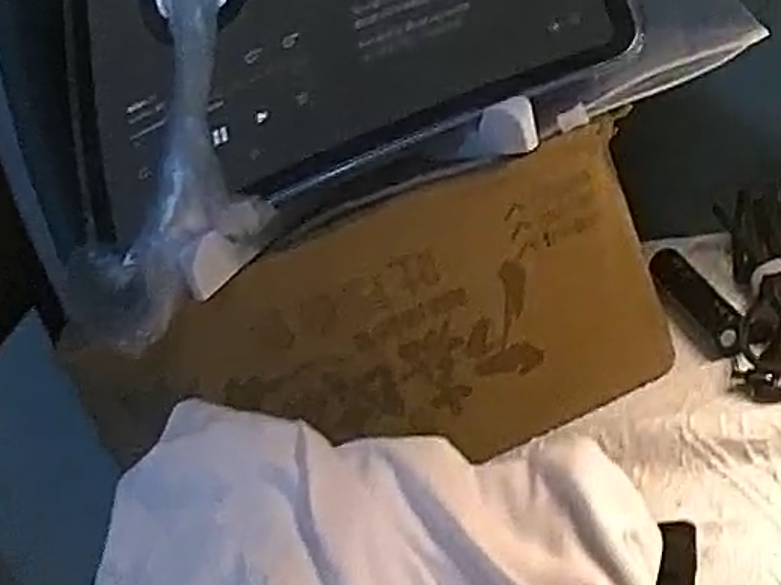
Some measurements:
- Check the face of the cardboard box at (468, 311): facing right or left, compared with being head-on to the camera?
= Right
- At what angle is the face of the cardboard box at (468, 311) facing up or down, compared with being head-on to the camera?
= 30° down
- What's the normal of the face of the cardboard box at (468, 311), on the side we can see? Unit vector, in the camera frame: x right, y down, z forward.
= x=0.10, y=0.47, z=-0.88
